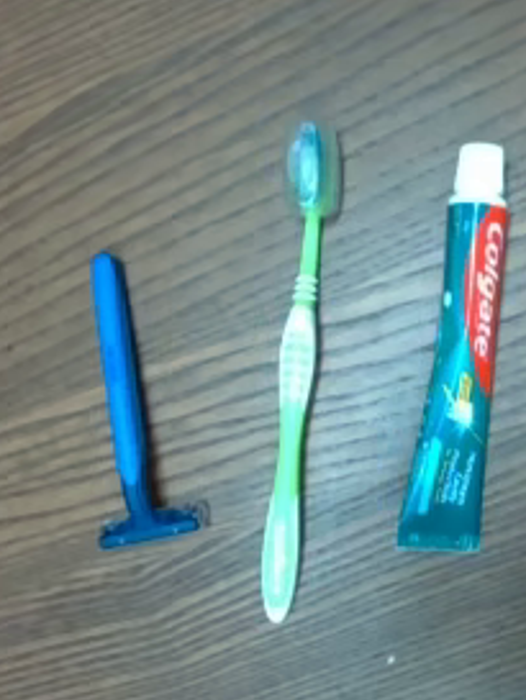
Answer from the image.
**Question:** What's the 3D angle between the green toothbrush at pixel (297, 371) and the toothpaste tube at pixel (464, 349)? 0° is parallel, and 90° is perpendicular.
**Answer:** 2 degrees.

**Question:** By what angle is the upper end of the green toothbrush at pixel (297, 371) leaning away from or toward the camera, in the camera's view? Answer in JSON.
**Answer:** {"direction": "none", "degrees": 0}

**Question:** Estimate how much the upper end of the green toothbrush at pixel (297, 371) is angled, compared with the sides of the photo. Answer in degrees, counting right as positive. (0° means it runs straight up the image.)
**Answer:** 6

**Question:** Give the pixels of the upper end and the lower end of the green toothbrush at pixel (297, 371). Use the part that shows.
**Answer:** (321, 125) and (273, 621)

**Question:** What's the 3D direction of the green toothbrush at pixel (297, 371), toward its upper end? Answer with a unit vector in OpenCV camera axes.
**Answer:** [0.10, -0.99, 0.03]

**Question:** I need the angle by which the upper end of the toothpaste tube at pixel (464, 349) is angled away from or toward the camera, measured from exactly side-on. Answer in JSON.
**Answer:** {"direction": "away", "degrees": 2}

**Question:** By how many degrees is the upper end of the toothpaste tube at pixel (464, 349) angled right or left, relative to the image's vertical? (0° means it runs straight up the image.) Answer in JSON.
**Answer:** {"direction": "right", "degrees": 7}

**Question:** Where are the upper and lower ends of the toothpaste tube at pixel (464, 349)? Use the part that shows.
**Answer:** (488, 144) and (440, 553)

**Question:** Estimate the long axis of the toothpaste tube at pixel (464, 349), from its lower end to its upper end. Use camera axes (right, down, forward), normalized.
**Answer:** [0.12, -0.99, 0.00]

